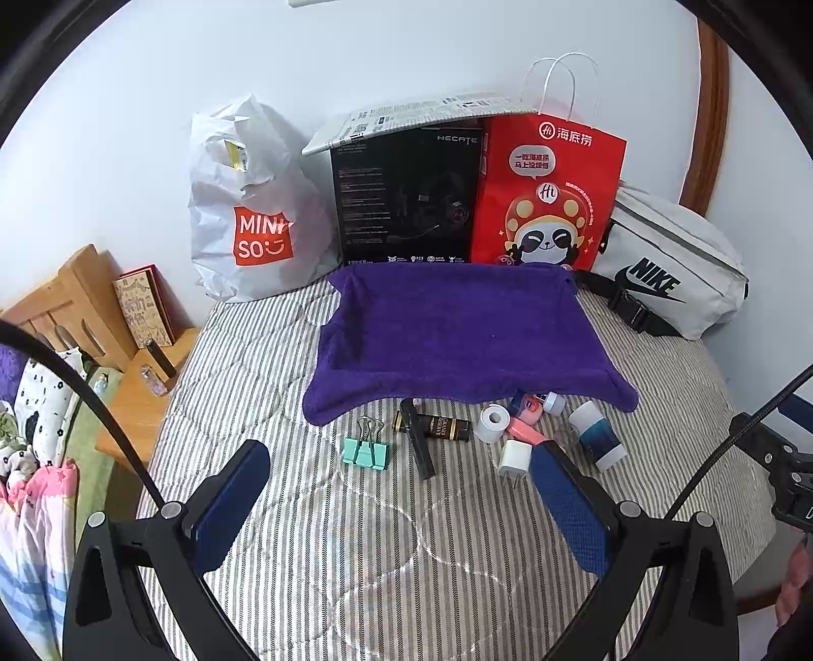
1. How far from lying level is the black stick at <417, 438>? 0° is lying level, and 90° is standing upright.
13 degrees
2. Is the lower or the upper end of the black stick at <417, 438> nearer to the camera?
lower
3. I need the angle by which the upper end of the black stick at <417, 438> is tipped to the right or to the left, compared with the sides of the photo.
18 degrees left
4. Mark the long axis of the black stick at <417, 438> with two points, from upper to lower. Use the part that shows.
<404, 399> and <429, 478>
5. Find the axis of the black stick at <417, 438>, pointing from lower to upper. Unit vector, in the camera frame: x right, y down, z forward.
x=-0.29, y=-0.81, z=0.51
